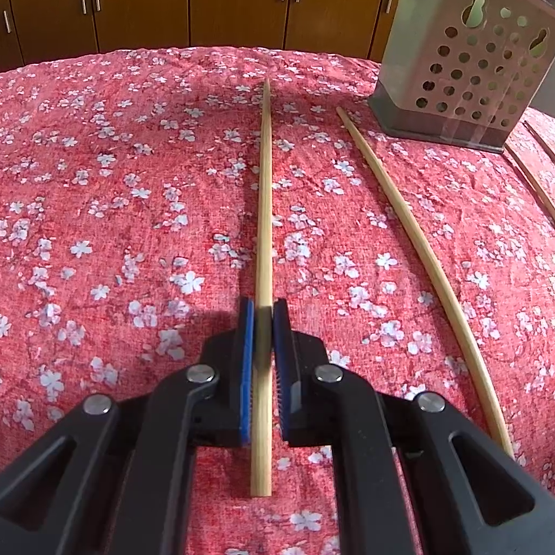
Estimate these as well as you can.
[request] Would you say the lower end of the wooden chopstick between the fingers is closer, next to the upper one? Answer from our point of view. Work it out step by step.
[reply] Ends: lower <260, 496>; upper <266, 78>
Axis, upper to lower (right, down, forward): (0.01, 0.86, -0.50)
Result: yes
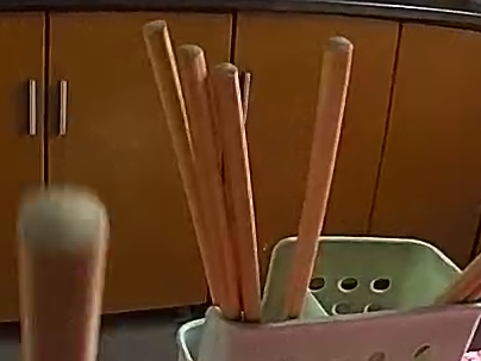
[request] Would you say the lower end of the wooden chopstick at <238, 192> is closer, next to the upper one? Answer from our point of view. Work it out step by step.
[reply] Ends: lower <253, 321>; upper <218, 63>
Axis, upper to lower (right, down, forward): (0.09, 0.69, 0.72)
Result: no
